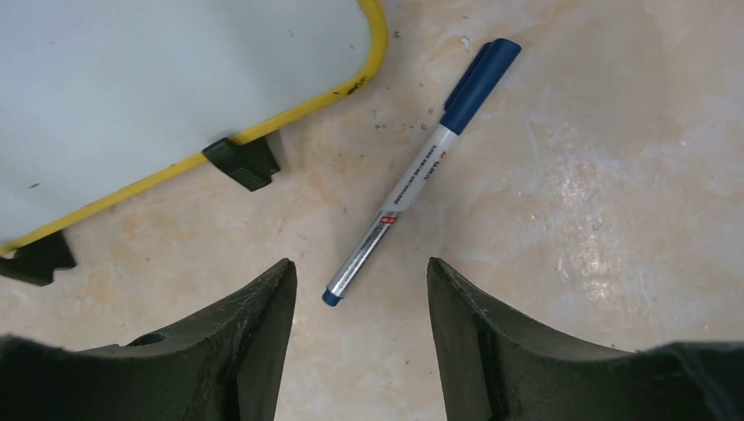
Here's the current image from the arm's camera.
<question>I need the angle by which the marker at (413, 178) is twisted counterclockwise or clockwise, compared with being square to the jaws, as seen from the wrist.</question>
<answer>34 deg clockwise.</answer>
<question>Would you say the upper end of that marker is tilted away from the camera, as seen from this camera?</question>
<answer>No.</answer>
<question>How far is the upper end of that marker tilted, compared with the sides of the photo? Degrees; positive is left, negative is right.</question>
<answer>-34</answer>
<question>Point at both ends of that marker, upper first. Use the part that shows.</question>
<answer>(508, 39) and (327, 304)</answer>
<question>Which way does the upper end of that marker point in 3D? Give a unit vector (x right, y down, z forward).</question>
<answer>[0.52, -0.79, -0.31]</answer>
